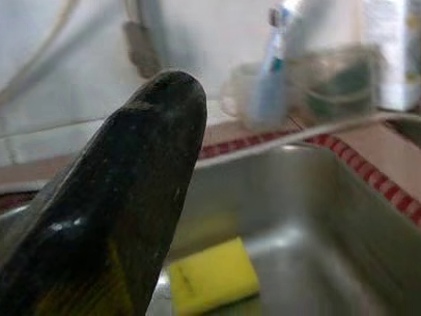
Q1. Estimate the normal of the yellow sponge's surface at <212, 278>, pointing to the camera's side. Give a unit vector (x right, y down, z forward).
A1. x=-0.13, y=-0.73, z=-0.67

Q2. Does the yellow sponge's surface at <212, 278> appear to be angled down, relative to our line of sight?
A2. Nope

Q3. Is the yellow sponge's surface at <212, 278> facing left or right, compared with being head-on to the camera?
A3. Left

